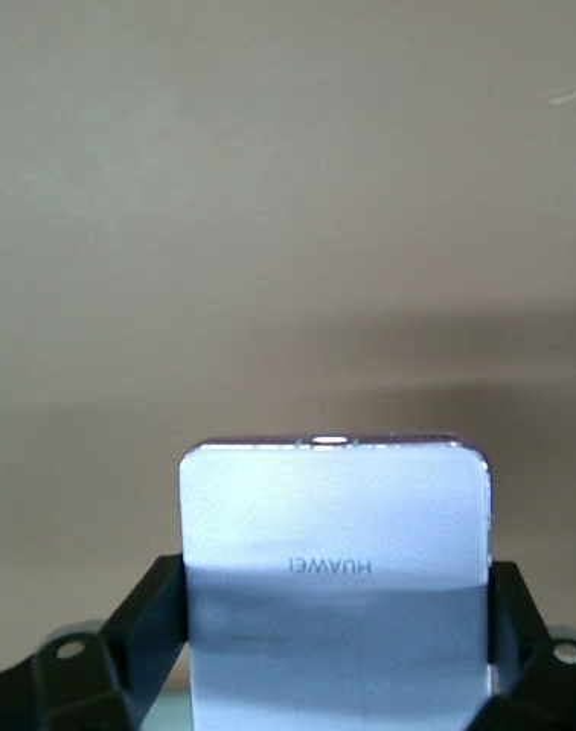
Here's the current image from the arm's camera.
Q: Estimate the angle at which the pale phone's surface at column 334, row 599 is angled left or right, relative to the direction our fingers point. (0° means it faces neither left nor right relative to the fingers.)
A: 4° left.
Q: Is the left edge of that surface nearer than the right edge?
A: No.
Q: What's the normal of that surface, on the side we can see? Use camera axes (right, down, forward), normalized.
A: [-0.21, 0.00, -0.98]
